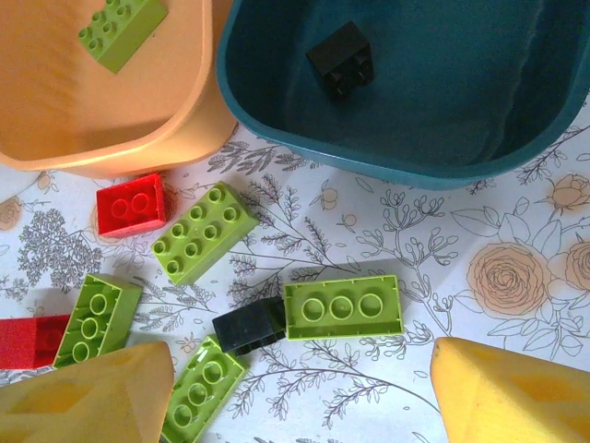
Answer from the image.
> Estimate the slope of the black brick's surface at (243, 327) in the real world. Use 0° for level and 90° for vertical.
2°.
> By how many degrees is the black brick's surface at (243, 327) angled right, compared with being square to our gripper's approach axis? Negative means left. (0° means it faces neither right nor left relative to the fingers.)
-19
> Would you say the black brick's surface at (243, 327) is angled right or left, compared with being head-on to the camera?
Left.
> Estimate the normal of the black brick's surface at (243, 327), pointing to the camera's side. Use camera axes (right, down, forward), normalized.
(-0.27, -0.18, -0.95)
